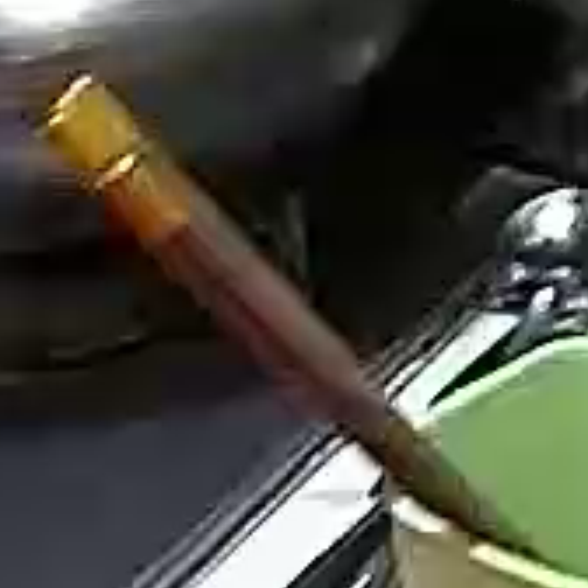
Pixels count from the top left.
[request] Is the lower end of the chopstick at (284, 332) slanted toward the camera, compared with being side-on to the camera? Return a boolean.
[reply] false
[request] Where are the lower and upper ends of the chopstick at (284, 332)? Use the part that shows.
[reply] (518, 566) and (55, 94)
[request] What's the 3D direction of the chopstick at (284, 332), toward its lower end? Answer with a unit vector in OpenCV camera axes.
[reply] (0.64, 0.66, 0.39)
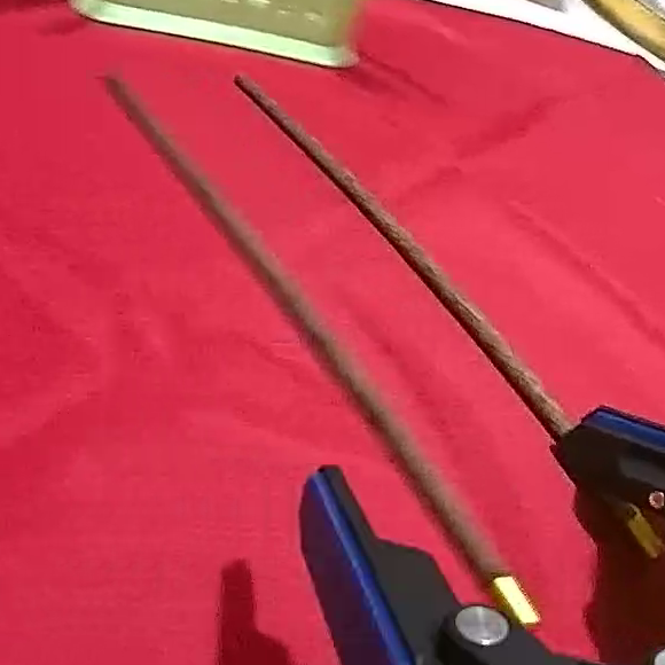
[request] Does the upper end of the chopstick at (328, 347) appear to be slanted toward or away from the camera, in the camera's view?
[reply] away
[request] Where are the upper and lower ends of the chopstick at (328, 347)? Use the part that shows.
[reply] (106, 76) and (529, 629)
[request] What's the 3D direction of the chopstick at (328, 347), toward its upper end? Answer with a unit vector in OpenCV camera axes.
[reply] (-0.58, -0.73, 0.37)
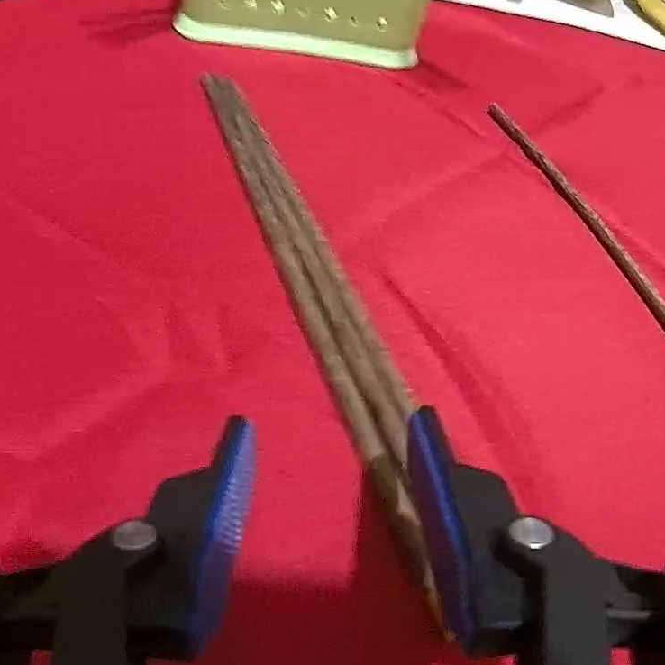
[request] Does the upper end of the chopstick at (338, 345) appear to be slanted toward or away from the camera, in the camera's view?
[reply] away
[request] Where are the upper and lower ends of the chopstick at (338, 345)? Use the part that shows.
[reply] (223, 68) and (454, 621)
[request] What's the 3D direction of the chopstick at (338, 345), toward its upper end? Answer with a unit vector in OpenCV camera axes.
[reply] (-0.34, -0.82, 0.45)
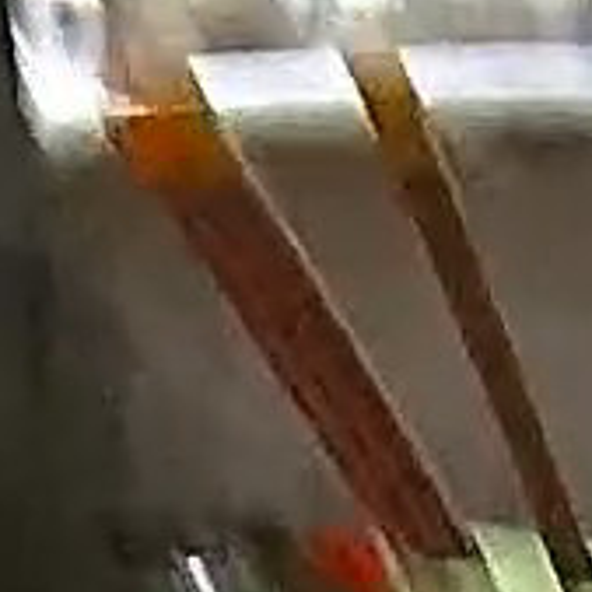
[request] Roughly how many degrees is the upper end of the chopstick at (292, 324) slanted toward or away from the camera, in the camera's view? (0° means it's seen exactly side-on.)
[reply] toward by 26 deg
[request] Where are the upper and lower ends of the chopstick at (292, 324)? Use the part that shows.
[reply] (137, 87) and (441, 568)
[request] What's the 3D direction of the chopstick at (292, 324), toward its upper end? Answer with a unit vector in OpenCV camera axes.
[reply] (-0.45, -0.79, -0.42)
